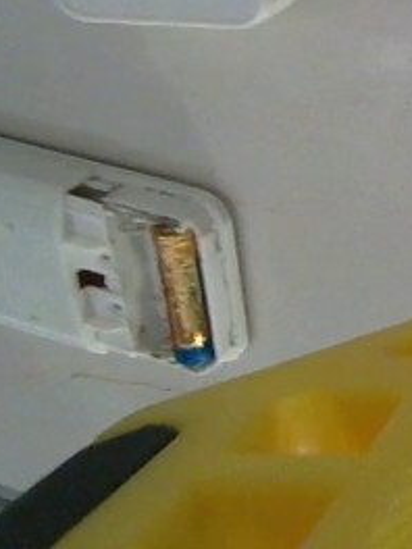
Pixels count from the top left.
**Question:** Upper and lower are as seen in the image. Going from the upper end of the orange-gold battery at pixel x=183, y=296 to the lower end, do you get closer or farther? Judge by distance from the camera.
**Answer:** farther

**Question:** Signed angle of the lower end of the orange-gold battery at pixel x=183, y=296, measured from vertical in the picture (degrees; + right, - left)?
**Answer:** 11

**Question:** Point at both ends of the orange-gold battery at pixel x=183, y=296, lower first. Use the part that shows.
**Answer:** x=197, y=370 and x=169, y=223

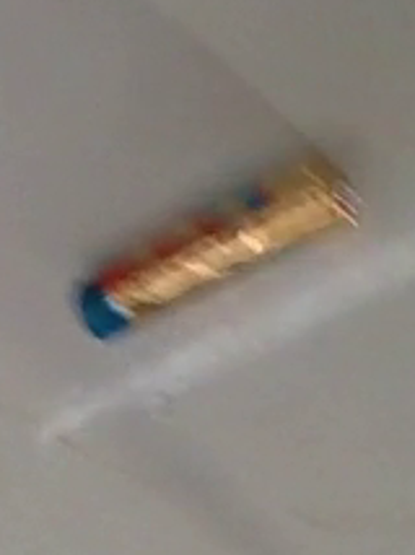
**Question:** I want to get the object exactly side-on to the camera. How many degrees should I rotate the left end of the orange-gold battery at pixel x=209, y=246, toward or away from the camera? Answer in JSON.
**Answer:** {"turn": "toward", "degrees": 14}

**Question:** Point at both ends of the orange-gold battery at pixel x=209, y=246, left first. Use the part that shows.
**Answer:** x=80, y=313 and x=345, y=176

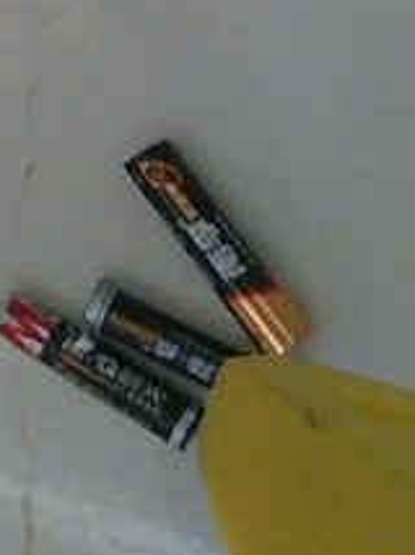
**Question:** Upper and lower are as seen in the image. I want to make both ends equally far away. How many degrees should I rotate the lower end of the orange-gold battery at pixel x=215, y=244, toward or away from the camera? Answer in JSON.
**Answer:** {"turn": "toward", "degrees": 2}

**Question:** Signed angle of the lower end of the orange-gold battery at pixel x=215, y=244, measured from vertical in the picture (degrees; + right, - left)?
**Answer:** 37

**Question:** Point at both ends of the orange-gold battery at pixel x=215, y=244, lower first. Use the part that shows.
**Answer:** x=292, y=347 and x=145, y=149

